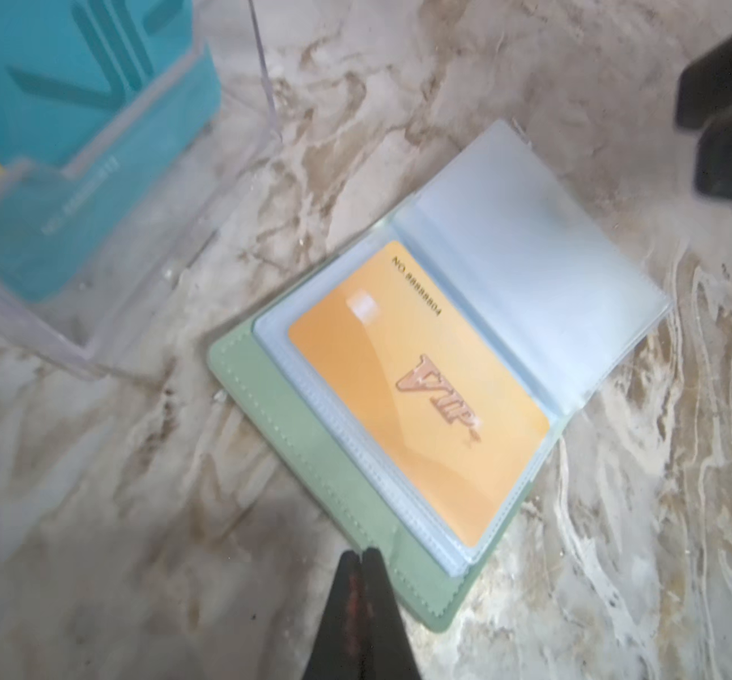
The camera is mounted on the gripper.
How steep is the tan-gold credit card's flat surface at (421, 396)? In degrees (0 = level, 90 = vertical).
3°.
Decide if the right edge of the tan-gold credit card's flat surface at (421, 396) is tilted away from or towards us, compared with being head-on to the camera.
Away from us.
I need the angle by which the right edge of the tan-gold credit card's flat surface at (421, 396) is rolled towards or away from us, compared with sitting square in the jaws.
Away from us by 15°.
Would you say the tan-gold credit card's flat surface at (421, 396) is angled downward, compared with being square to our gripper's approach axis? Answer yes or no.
No.
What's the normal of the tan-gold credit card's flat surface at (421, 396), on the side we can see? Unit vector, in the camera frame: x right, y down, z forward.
[0.30, -0.30, -0.91]
